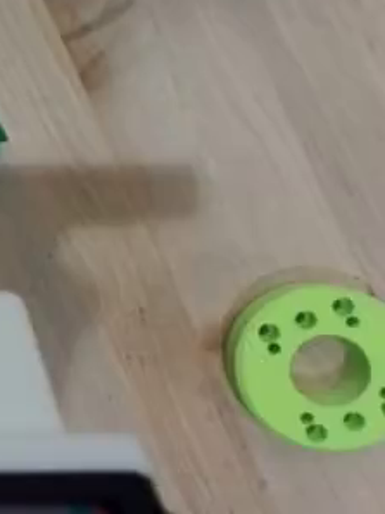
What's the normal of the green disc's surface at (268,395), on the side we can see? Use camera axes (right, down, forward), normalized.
[0.31, 0.10, -0.95]

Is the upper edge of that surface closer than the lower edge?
Yes

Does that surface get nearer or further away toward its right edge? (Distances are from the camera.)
Further away

